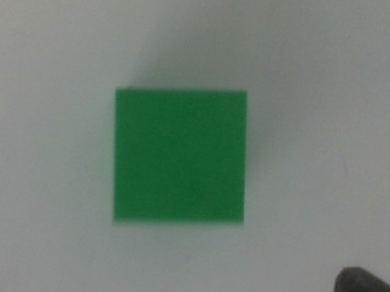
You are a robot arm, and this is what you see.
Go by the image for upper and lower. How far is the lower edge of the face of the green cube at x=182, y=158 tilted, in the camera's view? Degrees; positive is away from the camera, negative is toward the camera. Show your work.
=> Normal (right, down, forward): x=0.12, y=-0.03, z=-0.99
Result: -1
